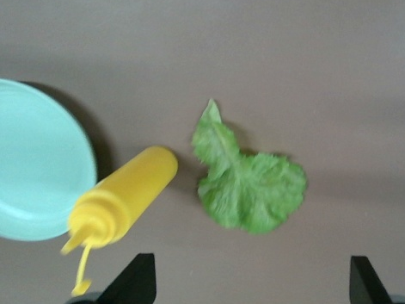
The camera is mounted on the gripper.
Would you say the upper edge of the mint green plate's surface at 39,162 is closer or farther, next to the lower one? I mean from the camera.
closer
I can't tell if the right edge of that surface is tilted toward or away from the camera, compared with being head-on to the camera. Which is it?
toward the camera
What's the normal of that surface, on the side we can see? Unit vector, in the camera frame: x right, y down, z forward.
[-0.27, 0.30, -0.92]
